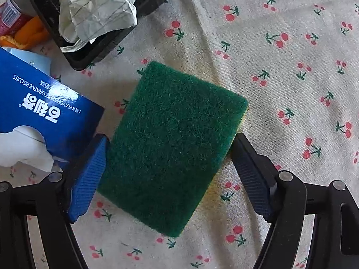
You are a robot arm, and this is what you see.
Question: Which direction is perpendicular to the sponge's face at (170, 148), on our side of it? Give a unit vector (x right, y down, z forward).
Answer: [-0.20, 0.02, -0.98]

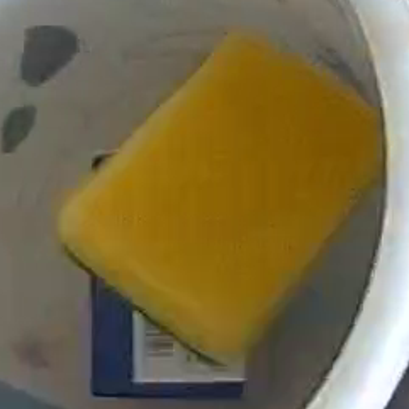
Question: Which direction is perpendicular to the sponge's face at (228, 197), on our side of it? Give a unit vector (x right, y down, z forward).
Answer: [-0.11, -0.16, -0.98]

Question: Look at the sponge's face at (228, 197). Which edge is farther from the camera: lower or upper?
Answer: upper

